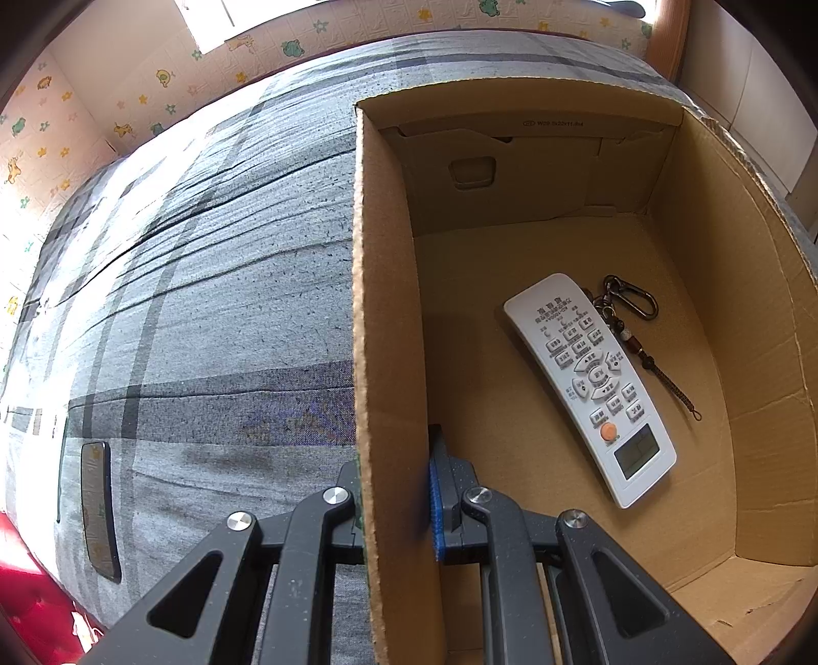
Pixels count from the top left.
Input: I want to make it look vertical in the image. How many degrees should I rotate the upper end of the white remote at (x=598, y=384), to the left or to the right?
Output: Turn it right by 29 deg.
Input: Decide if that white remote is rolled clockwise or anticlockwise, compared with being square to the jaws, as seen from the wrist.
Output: Anticlockwise.
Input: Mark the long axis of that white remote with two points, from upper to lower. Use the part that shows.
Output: (x=531, y=282) and (x=650, y=493)
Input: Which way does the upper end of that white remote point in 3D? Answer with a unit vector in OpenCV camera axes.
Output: [-0.47, -0.81, 0.35]
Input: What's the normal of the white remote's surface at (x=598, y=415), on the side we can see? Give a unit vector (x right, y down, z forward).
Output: [-0.14, -0.32, -0.94]
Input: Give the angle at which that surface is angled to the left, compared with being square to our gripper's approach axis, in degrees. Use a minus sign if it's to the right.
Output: 12
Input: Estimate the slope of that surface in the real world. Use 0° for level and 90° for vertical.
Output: 8 deg.
